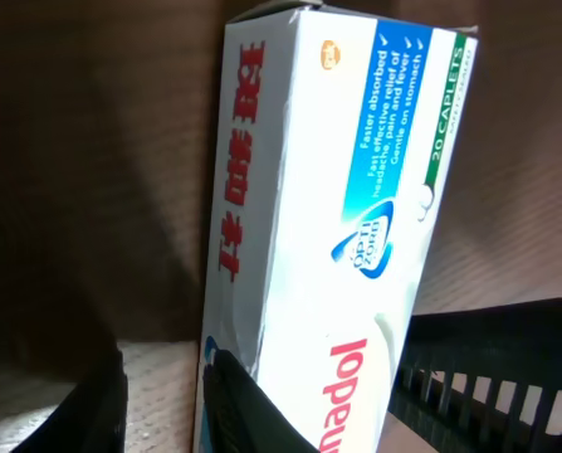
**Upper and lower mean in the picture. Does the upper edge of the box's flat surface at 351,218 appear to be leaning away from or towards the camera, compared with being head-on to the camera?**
towards the camera

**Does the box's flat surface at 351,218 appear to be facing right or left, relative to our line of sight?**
right

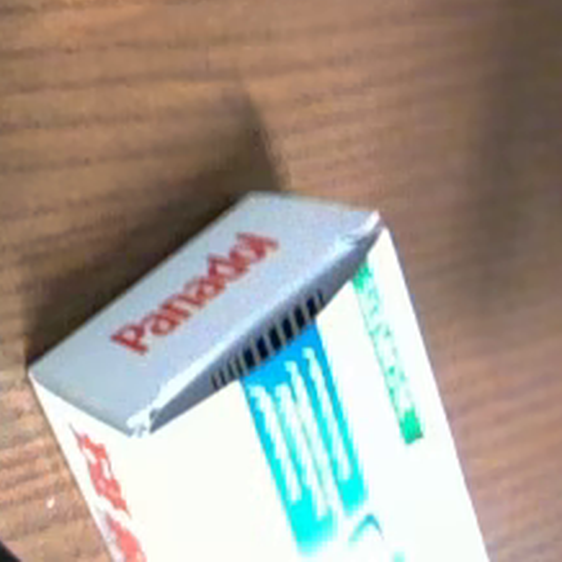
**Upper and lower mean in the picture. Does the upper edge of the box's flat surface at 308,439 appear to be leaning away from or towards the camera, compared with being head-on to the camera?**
towards the camera

